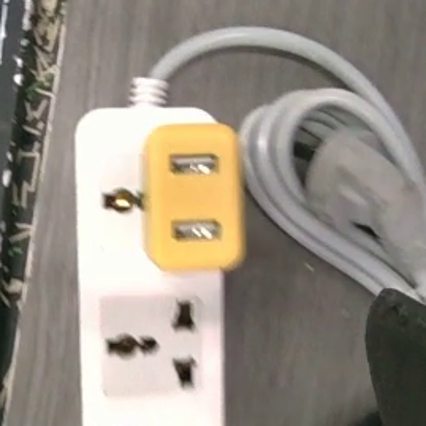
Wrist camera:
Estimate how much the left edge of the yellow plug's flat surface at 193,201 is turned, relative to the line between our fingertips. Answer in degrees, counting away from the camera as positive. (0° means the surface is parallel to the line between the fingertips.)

-4

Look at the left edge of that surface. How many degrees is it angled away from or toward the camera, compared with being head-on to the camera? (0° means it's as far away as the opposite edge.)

5° toward the camera.

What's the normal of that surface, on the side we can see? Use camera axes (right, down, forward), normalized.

x=0.12, y=0.01, z=-0.99

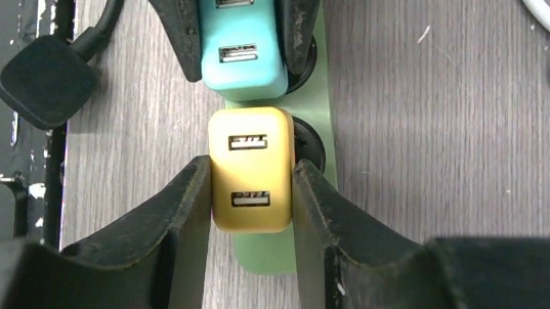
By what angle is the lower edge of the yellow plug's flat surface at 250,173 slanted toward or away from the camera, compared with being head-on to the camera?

4° away from the camera.

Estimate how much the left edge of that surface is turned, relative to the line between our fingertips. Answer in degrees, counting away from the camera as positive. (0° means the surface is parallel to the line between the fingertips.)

3

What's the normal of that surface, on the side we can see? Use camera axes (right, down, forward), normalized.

x=-0.01, y=0.03, z=-1.00

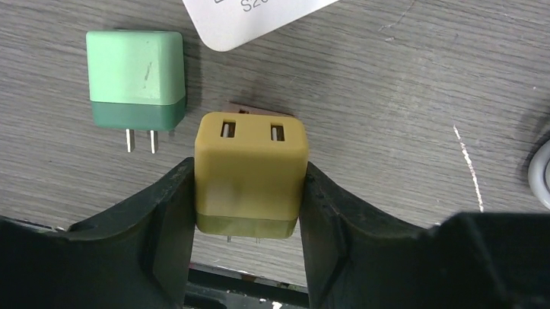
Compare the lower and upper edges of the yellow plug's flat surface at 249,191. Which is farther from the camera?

The lower edge.

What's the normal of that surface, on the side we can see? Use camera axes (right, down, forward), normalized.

x=0.05, y=0.49, z=-0.87

